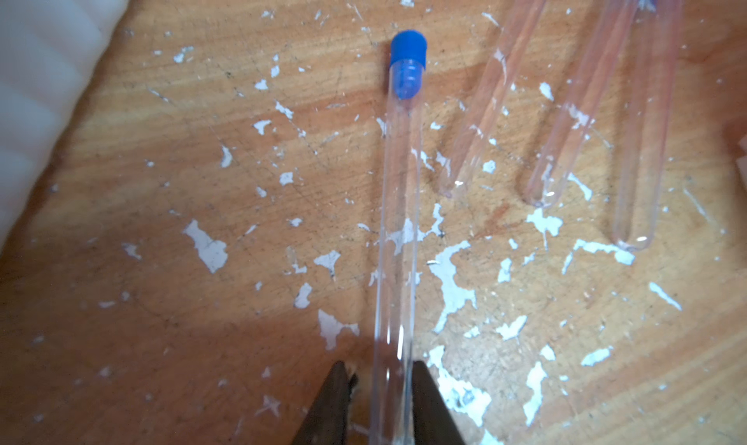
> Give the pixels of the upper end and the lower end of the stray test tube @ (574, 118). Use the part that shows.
(624, 0) and (536, 206)
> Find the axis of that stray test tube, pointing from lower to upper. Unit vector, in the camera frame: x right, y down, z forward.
(0.50, -0.85, 0.19)
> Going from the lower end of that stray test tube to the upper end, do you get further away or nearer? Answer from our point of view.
Further away.
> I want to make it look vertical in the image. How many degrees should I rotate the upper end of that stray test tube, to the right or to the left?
Turn it left by 23°.
